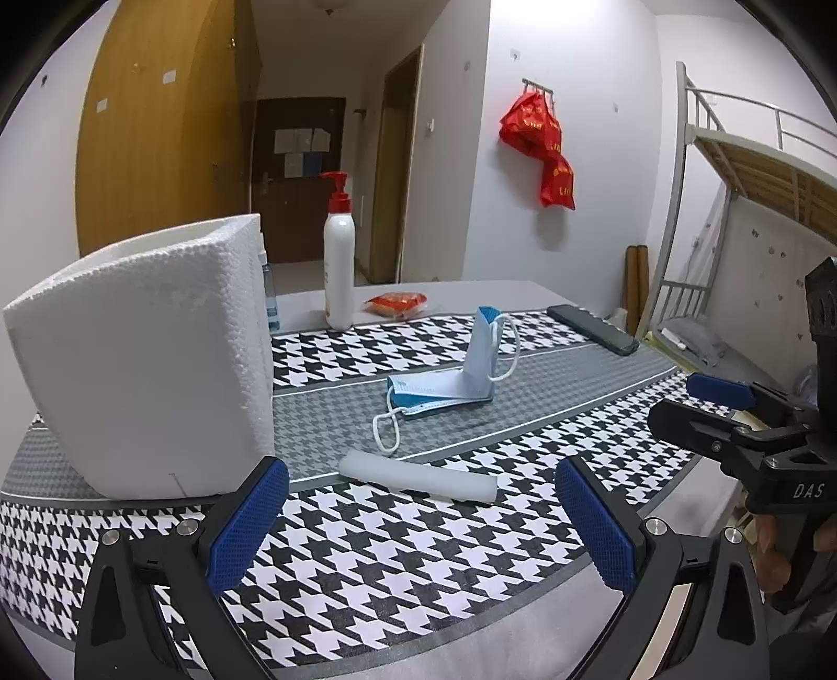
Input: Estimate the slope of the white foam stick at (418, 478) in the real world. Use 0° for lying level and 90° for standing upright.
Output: 1°
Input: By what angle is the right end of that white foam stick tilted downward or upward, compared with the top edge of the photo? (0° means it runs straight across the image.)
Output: Down by 11°
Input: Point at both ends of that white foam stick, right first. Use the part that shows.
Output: (497, 491) and (340, 460)
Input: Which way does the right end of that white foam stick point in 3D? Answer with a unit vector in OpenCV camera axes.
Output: x=0.98, y=0.17, z=-0.12
